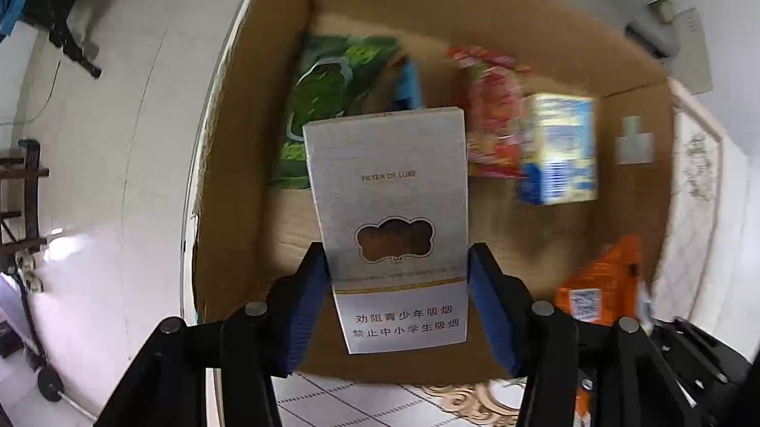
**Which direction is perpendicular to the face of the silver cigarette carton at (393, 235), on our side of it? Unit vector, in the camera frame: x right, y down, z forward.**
x=0.00, y=0.36, z=-0.93

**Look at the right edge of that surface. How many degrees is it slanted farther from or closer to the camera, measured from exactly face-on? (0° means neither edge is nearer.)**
3 degrees farther from the camera

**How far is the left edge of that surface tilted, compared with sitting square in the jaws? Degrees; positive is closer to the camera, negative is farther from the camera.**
3

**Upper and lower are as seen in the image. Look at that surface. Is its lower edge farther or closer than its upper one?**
farther

